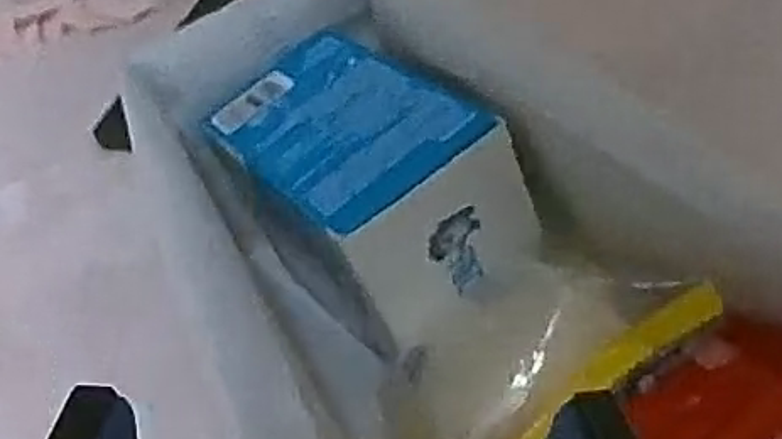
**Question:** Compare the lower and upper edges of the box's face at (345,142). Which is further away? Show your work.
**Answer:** Normal (right, down, forward): [-0.35, -0.68, -0.64]
Result: Upper.

